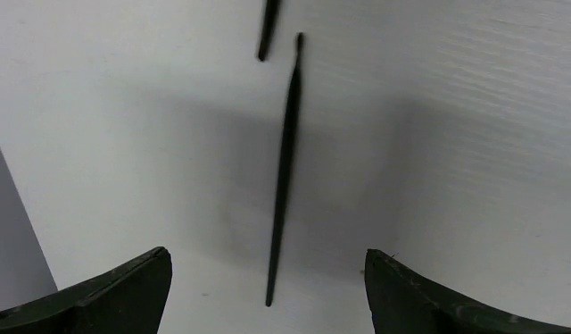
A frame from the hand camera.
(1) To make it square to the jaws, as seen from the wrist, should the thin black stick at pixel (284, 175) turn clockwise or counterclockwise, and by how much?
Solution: Turn it 6° counterclockwise
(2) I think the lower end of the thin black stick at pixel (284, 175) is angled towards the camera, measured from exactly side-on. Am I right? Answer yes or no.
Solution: No
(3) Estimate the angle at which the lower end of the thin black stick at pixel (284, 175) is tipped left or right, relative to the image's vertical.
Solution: 7° left
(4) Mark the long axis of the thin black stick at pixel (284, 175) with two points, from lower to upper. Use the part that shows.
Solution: (269, 306) and (301, 33)
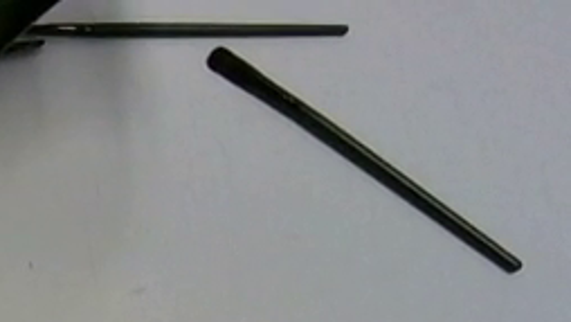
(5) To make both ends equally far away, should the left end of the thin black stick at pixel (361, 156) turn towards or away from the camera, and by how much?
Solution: Turn it 2° towards the camera
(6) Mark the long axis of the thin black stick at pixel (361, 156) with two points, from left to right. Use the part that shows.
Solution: (212, 51) and (519, 267)
